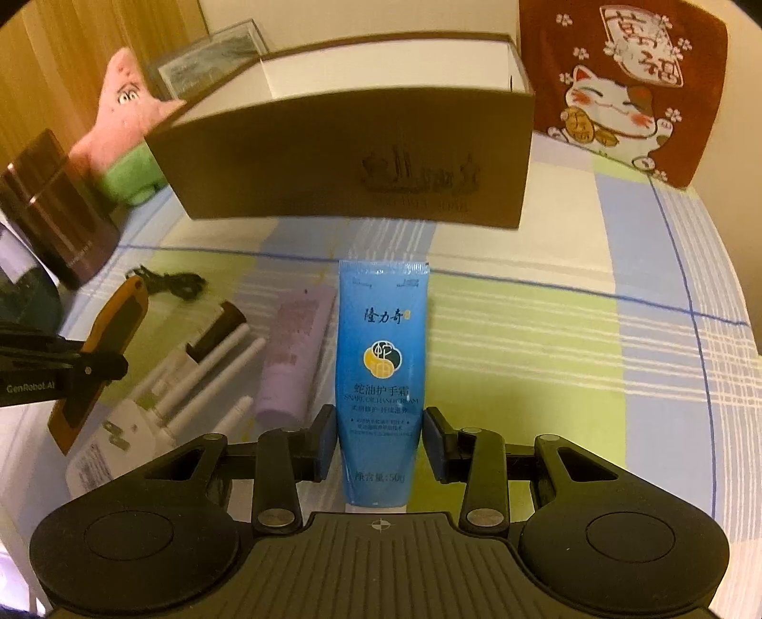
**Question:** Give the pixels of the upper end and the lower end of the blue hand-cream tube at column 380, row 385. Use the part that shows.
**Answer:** column 386, row 261 and column 374, row 507

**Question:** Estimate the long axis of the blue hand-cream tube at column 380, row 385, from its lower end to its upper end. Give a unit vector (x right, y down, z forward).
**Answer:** [0.05, -0.99, 0.13]

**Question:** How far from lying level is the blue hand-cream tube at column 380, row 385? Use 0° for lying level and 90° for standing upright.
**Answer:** 28 degrees.

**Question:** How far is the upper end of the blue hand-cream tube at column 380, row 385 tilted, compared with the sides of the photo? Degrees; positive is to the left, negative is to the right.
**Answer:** -3

